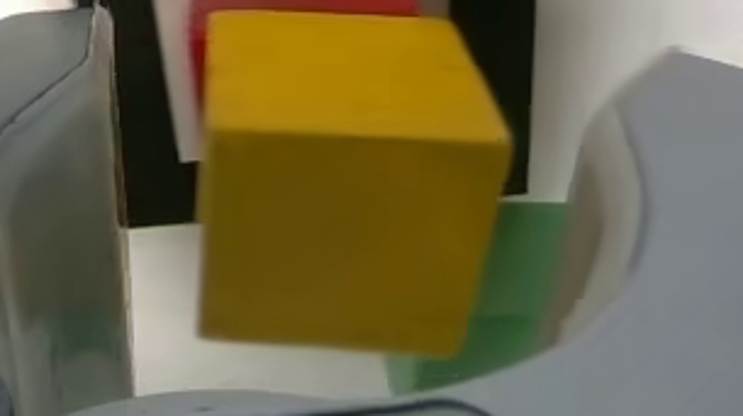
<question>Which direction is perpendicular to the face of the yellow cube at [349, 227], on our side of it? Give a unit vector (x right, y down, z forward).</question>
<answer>(0.11, 0.50, -0.86)</answer>
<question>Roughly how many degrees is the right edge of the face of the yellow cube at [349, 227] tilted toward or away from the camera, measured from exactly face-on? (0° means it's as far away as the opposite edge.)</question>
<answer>Away from the camera by 6 degrees.</answer>
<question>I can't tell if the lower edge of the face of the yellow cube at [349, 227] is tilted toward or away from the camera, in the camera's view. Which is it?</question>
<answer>Away from the camera.</answer>
